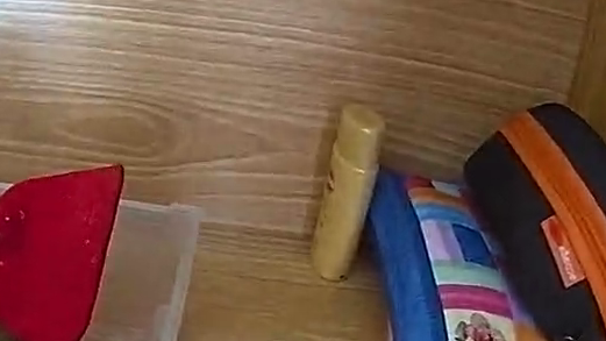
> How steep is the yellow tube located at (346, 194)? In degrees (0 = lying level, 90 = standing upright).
88 deg
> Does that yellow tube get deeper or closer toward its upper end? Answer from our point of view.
closer
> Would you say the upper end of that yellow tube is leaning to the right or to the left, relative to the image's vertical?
to the right
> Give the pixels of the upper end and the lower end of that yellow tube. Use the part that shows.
(363, 105) and (326, 282)
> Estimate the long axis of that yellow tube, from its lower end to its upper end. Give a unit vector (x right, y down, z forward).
(0.16, -0.90, -0.40)
